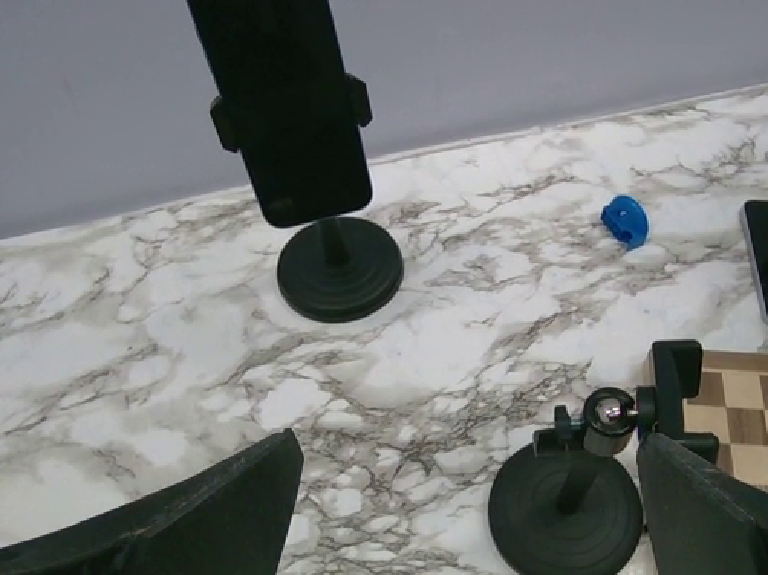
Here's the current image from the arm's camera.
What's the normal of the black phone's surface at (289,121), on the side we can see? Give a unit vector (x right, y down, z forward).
(0.18, 0.49, -0.85)
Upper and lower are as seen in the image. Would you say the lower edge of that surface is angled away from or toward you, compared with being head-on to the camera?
away
